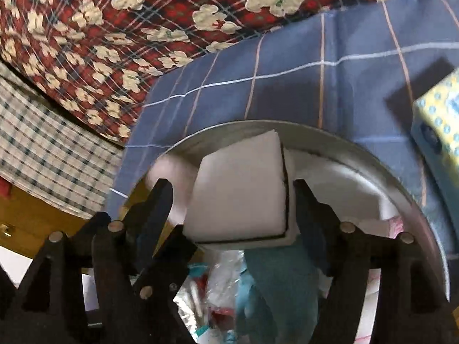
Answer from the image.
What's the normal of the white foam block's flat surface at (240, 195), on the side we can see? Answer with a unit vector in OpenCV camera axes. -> x=-0.49, y=-0.49, z=-0.72
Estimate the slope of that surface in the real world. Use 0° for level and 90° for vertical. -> 12 degrees
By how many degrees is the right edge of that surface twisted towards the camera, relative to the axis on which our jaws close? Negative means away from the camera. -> 29
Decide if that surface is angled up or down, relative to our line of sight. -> up
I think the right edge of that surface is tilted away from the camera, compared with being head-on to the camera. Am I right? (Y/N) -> N
